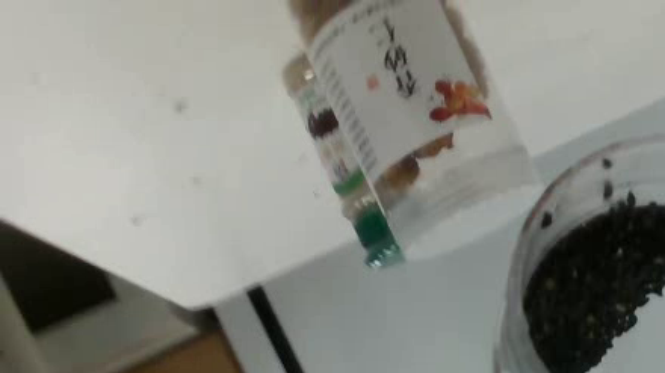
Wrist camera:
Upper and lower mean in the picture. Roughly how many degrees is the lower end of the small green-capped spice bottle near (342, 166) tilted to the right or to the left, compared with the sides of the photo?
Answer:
to the right by 25°
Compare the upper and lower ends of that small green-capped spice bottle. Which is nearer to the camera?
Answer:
the lower end
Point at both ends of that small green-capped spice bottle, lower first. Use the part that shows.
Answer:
(389, 267) and (291, 59)
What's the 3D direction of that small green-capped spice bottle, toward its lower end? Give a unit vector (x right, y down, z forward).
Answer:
(0.41, 0.89, -0.23)
